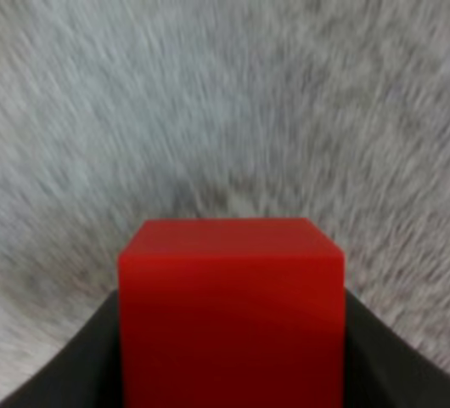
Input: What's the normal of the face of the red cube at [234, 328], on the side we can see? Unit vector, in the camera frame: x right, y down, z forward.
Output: (0.04, 0.15, -0.99)
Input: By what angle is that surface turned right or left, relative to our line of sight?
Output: 4° right
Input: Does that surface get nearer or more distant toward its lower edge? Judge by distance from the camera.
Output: more distant
